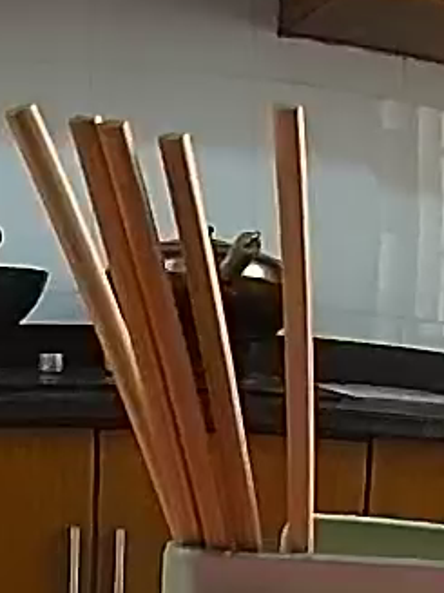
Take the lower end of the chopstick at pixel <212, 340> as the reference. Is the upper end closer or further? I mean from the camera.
Closer.
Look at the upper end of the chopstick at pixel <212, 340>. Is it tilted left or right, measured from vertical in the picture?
Left.
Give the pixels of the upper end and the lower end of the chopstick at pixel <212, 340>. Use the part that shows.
<174, 133> and <243, 551>
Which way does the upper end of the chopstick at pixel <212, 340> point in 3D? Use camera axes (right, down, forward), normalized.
(-0.13, -0.92, -0.36)
